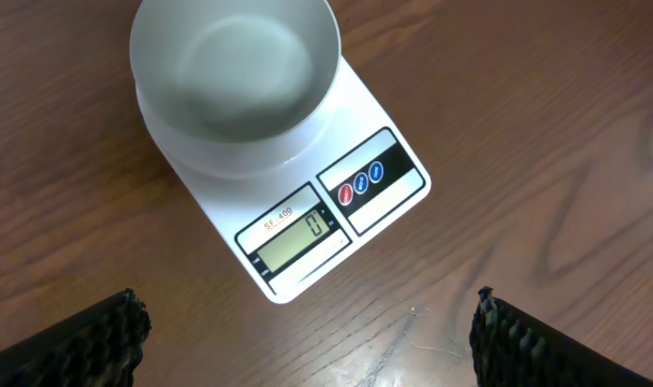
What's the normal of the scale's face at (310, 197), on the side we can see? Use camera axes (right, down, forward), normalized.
(0.17, -0.05, -0.98)
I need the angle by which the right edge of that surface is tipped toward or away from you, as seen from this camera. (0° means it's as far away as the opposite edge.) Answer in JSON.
{"direction": "away", "degrees": 7}
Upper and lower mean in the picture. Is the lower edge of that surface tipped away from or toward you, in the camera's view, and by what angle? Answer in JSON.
{"direction": "toward", "degrees": 3}
